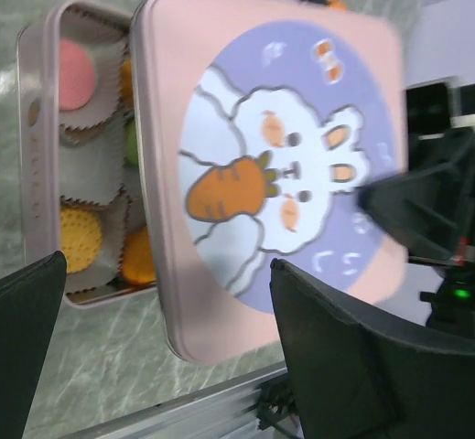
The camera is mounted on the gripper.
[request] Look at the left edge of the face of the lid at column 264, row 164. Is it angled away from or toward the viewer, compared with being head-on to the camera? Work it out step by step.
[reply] Normal (right, down, forward): (0.60, 0.06, -0.80)
Result: Toward.
